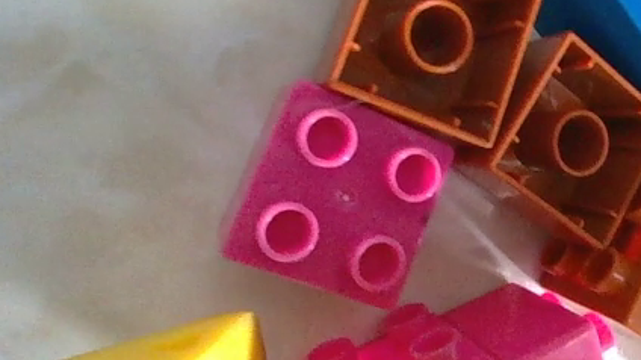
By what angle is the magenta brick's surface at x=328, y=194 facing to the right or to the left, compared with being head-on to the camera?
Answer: 12° right
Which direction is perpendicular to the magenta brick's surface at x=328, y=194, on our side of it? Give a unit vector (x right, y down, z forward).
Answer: [0.20, 0.11, -0.97]
